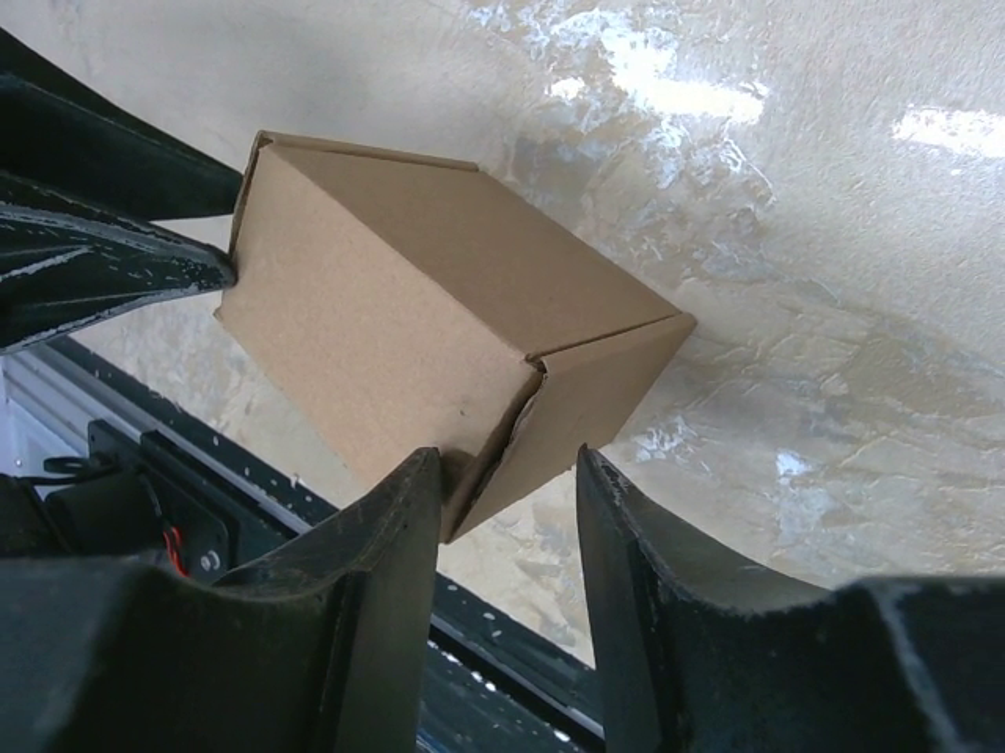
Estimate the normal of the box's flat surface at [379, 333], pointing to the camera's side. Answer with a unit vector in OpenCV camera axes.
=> [-0.55, 0.09, -0.83]
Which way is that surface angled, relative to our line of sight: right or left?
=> left
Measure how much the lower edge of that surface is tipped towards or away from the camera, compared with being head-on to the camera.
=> 3° away from the camera
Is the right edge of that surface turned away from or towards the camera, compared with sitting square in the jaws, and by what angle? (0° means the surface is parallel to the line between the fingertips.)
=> 32° towards the camera
